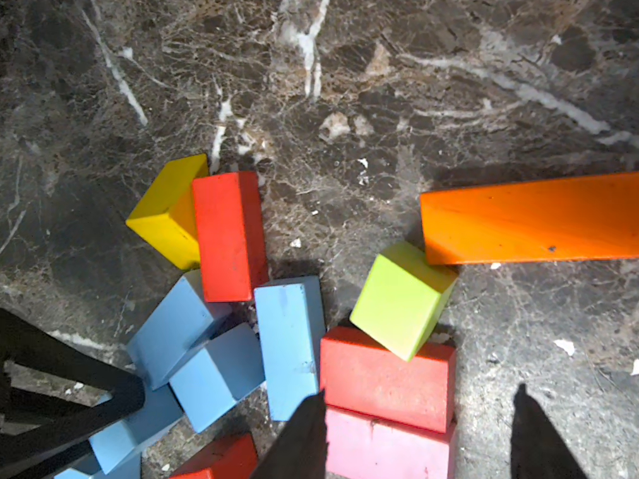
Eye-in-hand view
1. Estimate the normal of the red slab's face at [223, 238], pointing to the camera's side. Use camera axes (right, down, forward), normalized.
x=-0.51, y=0.15, z=-0.85
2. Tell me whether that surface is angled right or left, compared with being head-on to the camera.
left
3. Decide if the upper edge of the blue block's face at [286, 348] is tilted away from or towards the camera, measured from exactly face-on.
towards
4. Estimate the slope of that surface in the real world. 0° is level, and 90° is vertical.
1°
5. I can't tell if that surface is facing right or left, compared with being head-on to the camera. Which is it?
left
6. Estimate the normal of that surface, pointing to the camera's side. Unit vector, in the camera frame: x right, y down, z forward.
x=-0.51, y=0.18, z=-0.84
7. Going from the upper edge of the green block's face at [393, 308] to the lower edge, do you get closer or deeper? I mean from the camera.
deeper
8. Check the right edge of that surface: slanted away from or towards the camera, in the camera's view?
towards
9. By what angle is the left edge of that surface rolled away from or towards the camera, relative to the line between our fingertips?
away by 19°
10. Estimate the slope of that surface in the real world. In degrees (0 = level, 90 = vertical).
1°
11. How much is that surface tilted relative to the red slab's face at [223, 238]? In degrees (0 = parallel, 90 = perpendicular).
1°
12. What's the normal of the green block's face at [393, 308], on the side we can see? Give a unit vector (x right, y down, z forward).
x=-0.52, y=0.15, z=-0.84
